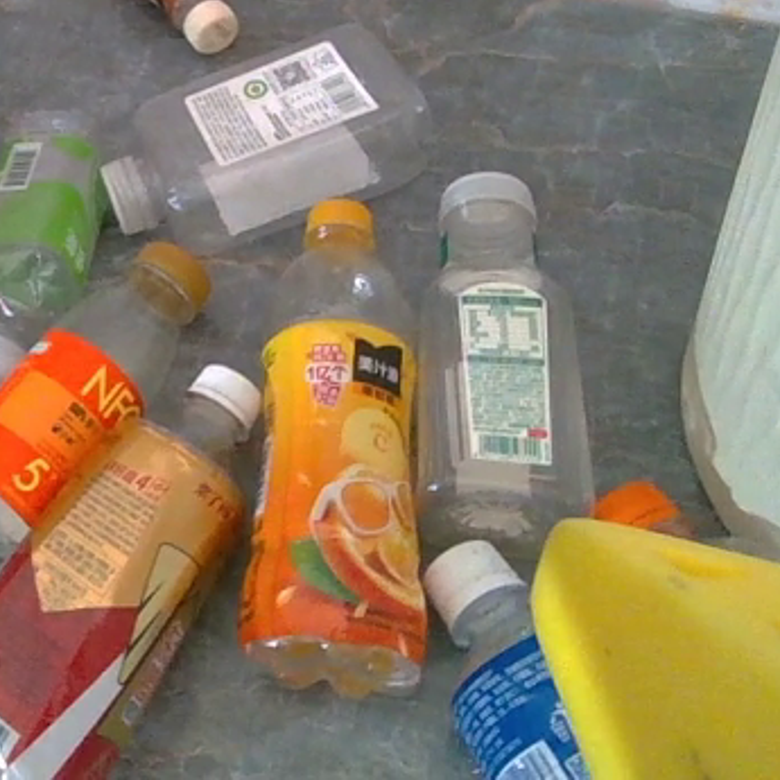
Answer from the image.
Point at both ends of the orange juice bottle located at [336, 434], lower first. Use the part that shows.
[338, 694] and [334, 200]
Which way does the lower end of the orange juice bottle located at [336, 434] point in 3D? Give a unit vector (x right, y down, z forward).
[0.02, 0.86, -0.51]
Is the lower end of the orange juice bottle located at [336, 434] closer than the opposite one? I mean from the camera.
Yes.
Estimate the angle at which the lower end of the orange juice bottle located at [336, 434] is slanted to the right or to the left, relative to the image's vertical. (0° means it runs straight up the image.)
Right by 1°.
